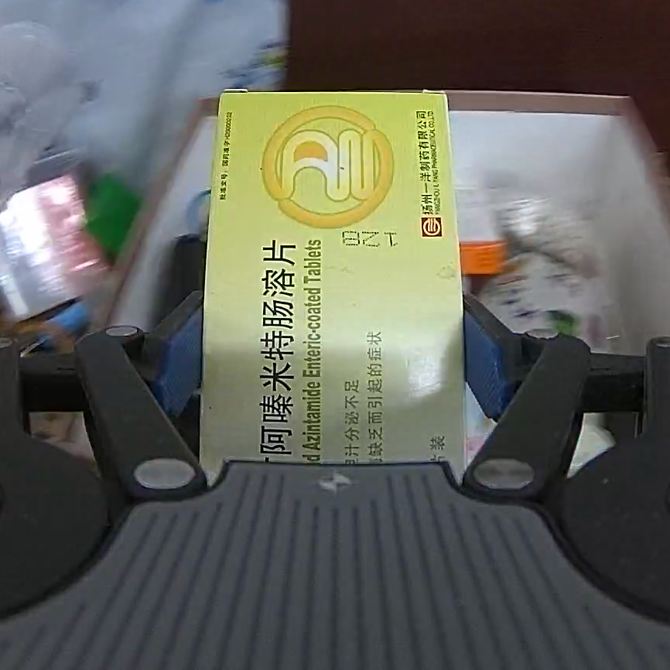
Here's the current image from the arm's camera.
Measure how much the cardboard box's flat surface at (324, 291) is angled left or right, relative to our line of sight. 0°.
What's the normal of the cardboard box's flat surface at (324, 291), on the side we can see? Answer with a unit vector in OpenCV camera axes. [0.01, -0.06, -1.00]
